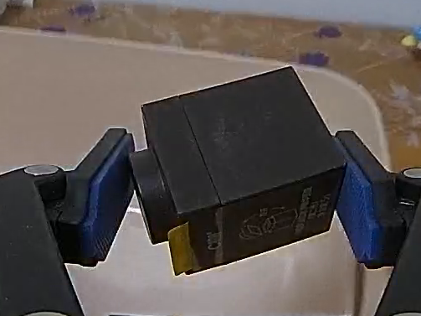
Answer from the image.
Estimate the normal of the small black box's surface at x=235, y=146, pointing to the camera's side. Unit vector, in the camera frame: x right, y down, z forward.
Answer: [-0.08, -0.59, -0.80]
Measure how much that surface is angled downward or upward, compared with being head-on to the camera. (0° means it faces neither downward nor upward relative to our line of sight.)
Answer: 37 deg up
